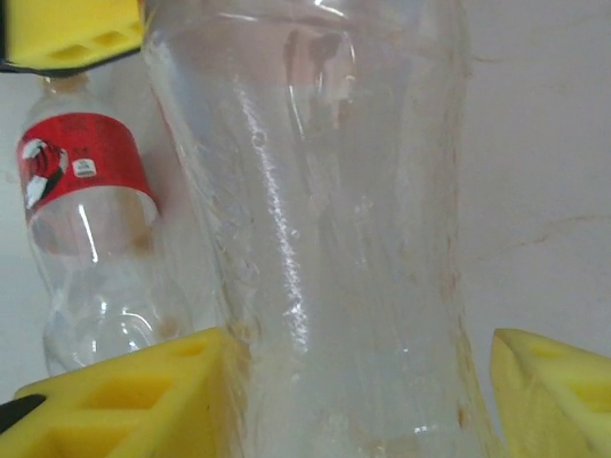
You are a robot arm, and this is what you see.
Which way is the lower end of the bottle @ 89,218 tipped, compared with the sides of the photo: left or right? right
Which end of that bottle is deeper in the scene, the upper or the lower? upper
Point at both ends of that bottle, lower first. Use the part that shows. 118,355 and 59,76
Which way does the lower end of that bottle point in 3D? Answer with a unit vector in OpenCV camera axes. (0.36, 0.88, -0.33)
